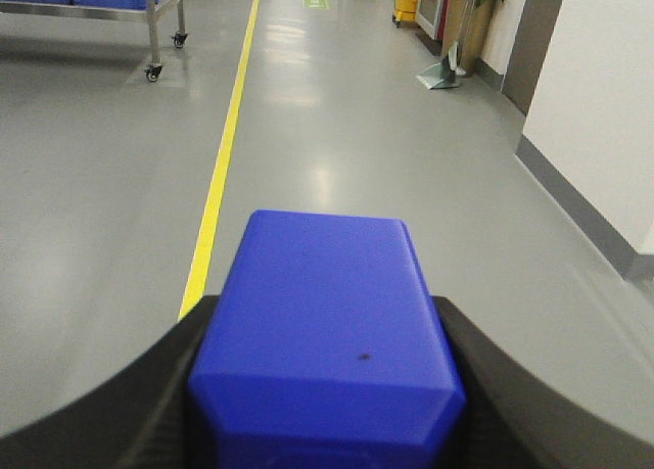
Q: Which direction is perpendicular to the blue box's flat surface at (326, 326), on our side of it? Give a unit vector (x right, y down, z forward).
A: (0.06, -0.89, -0.45)
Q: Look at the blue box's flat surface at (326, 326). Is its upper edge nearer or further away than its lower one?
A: further away
